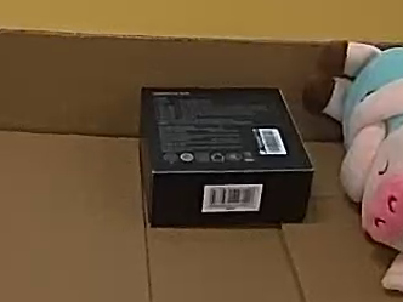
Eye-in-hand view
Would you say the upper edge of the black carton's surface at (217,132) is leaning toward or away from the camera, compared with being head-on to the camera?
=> Away.
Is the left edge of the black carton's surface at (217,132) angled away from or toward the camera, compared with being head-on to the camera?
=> Toward.
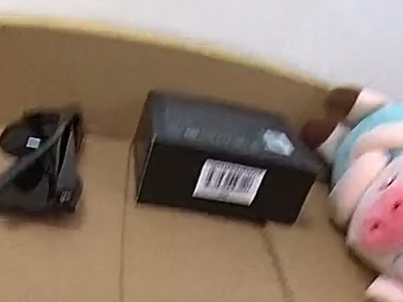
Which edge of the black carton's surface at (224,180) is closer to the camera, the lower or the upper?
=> Upper.
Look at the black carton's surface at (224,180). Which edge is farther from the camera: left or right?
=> Right.
